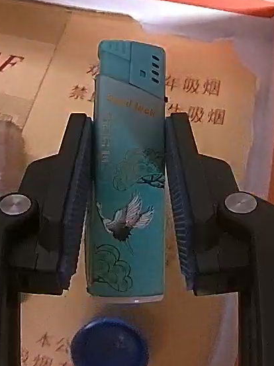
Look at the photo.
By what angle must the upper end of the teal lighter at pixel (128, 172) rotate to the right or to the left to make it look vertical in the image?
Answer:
Turn it left by 1°
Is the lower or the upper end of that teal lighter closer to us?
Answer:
Lower
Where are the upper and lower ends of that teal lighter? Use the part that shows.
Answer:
(131, 40) and (125, 302)
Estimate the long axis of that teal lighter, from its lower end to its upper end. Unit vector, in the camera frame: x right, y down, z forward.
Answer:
(0.02, -0.99, 0.15)
